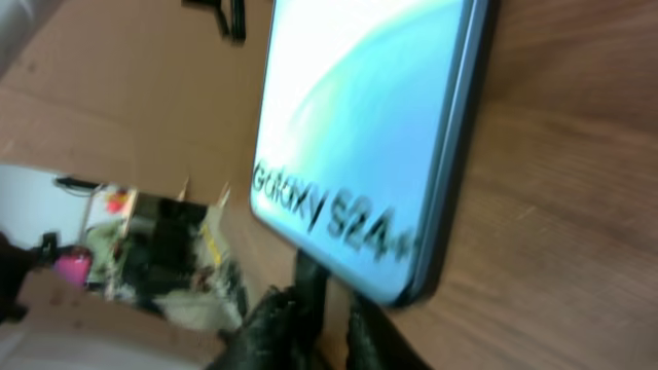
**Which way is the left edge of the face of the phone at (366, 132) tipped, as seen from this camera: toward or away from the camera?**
Away.

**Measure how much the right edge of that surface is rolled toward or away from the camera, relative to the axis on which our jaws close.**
Toward by 52 degrees.

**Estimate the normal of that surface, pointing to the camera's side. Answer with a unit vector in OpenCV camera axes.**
(-0.79, -0.05, -0.61)

